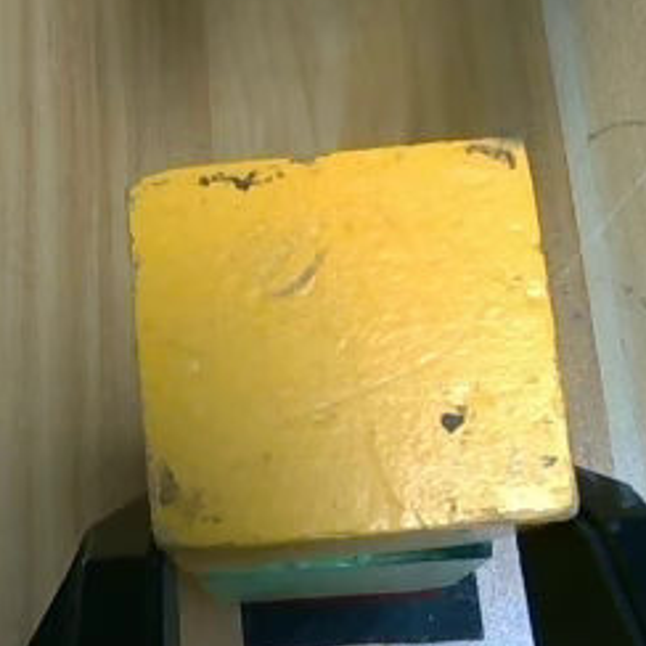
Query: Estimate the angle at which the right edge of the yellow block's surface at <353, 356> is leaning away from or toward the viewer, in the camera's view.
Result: 3 degrees away
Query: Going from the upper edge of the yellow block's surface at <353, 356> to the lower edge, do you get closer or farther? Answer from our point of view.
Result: closer
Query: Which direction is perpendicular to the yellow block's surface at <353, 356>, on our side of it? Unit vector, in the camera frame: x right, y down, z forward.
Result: [0.02, -0.32, -0.95]
